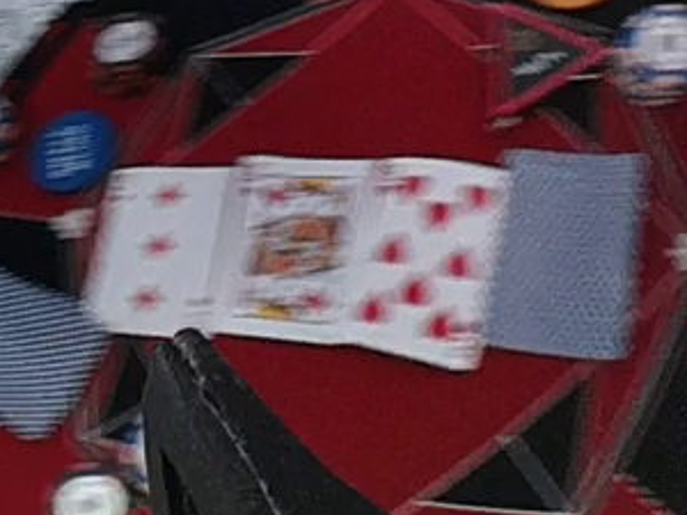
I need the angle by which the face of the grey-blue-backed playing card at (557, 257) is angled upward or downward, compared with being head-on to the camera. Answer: Upward by 19 degrees
